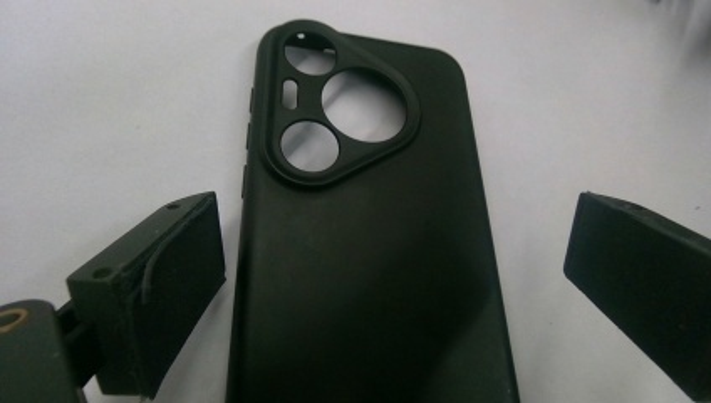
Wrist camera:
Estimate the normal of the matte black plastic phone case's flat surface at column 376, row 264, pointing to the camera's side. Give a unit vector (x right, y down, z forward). (0.22, -0.36, -0.91)
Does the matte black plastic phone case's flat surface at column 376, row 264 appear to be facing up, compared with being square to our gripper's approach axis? Yes.
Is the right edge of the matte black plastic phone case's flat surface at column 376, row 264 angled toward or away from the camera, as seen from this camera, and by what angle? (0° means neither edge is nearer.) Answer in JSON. {"direction": "away", "degrees": 16}
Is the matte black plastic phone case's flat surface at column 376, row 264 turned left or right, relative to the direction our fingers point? Right.
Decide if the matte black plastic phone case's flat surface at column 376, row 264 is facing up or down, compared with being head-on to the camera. Up.
